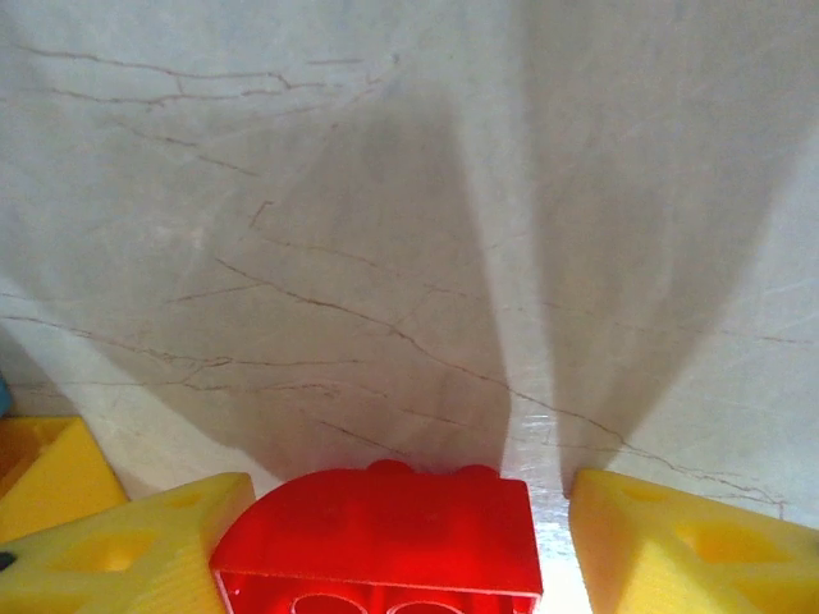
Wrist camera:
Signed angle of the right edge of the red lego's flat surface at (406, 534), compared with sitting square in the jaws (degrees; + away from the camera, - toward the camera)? 0
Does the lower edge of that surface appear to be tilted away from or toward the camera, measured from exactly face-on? toward
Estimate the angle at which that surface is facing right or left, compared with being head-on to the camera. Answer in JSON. {"direction": "left", "degrees": 2}
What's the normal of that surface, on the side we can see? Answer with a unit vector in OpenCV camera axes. [-0.02, -0.91, -0.41]
